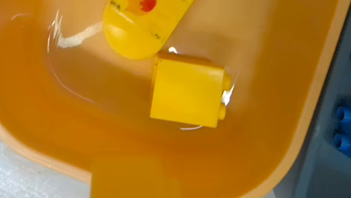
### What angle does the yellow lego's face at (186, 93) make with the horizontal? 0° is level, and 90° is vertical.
3°

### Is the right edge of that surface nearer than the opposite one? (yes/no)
No

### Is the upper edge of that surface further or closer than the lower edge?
Closer

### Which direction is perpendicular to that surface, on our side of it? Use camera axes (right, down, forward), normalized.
(0.11, 0.23, -0.97)

